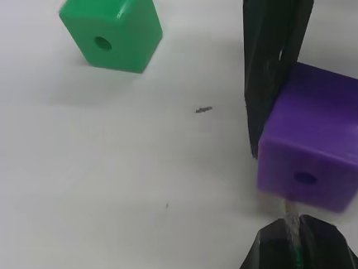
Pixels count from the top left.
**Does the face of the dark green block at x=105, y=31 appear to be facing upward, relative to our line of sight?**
No.

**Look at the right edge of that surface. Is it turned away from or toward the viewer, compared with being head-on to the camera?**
Toward the viewer.

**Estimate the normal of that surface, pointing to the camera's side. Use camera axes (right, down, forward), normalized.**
(-0.20, 0.80, -0.57)

